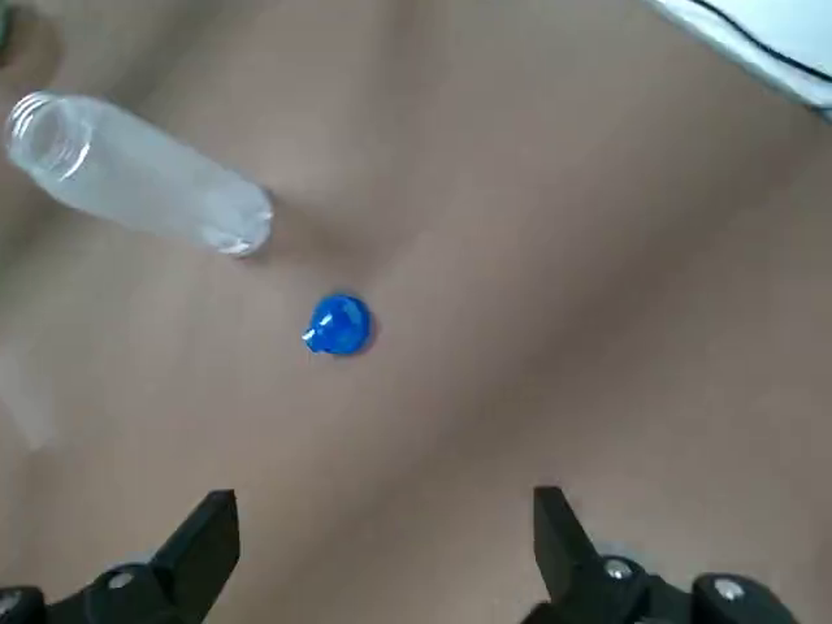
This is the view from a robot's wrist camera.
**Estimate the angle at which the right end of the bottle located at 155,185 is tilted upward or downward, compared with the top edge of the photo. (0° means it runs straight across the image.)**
23° downward

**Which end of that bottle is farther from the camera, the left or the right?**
the right end

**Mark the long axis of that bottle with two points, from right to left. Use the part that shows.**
270,233 and 6,122

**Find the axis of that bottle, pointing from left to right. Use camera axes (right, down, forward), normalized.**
x=0.32, y=0.10, z=0.94

